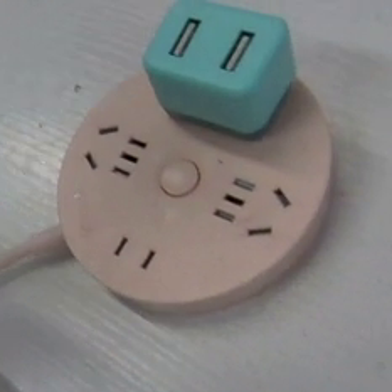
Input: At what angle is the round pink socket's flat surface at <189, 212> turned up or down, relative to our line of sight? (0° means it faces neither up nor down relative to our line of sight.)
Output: 14° up.
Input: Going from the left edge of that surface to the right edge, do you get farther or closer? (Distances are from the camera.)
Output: Closer.
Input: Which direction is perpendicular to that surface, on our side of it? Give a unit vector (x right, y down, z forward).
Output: x=-0.16, y=-0.25, z=-0.96
